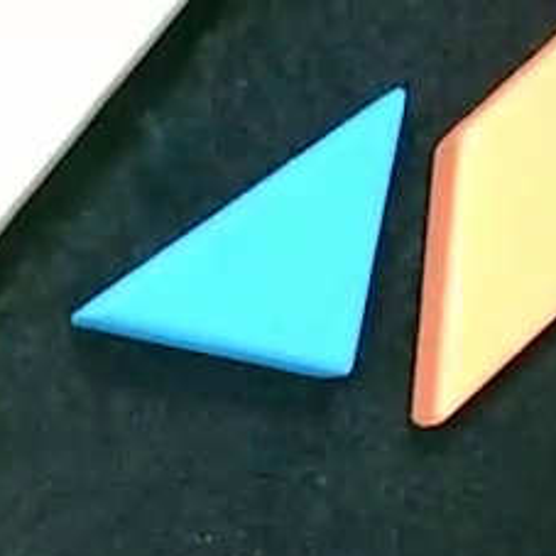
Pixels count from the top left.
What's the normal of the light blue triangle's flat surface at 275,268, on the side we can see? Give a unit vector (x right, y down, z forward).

(0.27, -0.13, -0.95)

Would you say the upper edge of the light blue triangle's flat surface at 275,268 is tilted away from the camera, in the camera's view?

Yes.

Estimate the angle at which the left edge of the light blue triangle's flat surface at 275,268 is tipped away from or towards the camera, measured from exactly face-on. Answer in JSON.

{"direction": "towards", "degrees": 15}

